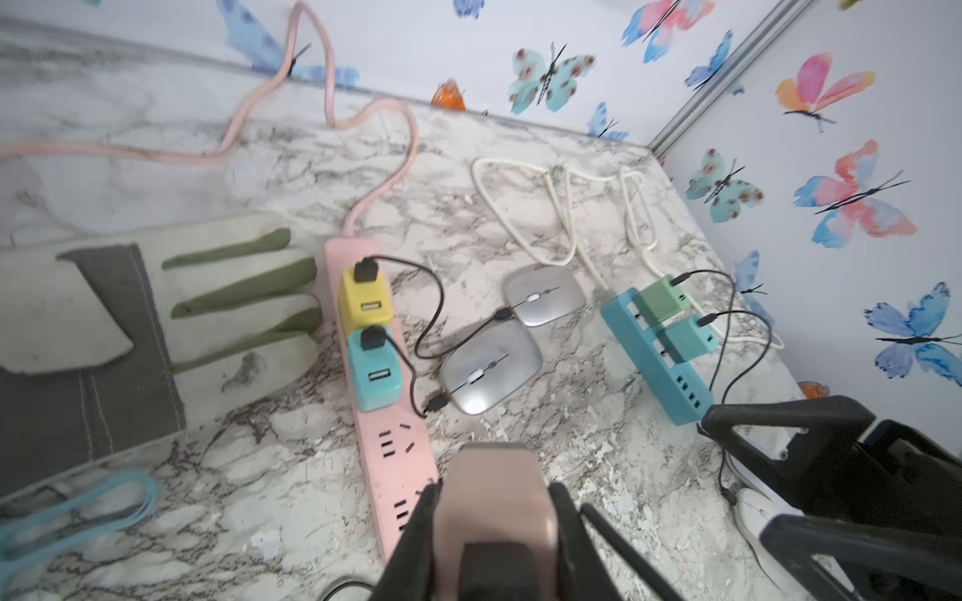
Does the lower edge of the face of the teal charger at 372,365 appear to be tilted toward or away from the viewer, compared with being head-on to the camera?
Toward the viewer
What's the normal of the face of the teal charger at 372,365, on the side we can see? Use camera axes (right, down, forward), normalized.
x=0.40, y=-0.40, z=-0.82
